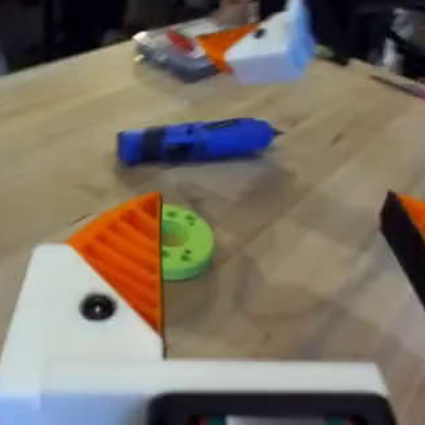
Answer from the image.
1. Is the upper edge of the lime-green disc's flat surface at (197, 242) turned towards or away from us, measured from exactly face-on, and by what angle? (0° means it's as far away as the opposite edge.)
Away from us by 46 degrees
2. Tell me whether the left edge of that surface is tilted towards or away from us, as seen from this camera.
Towards us
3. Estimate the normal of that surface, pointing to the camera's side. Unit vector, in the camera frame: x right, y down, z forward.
x=0.19, y=-0.75, z=-0.64
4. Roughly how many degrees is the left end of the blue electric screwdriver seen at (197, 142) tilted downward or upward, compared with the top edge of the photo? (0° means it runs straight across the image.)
Downward by 5 degrees
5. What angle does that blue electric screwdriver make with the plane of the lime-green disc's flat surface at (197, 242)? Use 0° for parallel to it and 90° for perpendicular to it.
3 degrees
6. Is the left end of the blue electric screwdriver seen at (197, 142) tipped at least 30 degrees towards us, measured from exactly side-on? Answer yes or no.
No
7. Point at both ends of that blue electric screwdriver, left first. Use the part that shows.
(117, 149) and (280, 135)
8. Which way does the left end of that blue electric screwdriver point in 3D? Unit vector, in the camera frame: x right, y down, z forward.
x=-0.93, y=0.12, z=-0.35
